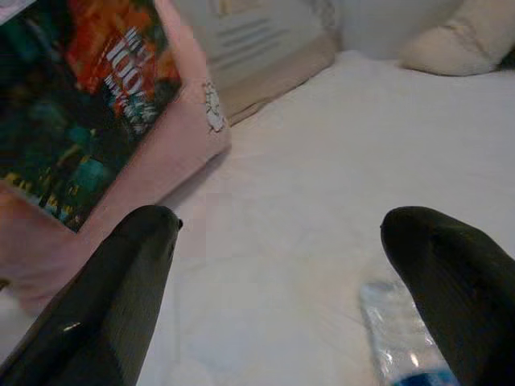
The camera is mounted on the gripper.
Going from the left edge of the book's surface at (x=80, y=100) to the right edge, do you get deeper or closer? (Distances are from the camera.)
deeper

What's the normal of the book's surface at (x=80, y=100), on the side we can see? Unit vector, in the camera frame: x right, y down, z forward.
[0.89, 0.12, -0.43]

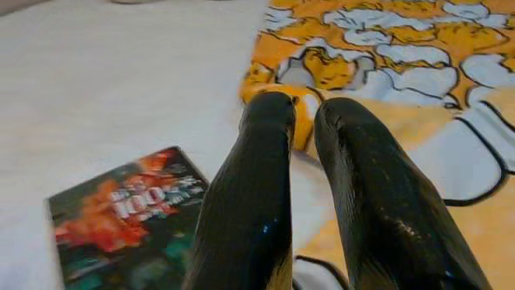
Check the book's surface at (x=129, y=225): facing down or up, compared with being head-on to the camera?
up

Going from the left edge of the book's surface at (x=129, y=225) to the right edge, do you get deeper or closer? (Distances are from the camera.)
closer

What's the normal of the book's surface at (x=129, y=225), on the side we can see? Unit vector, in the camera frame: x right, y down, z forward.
[-0.09, -0.83, -0.55]

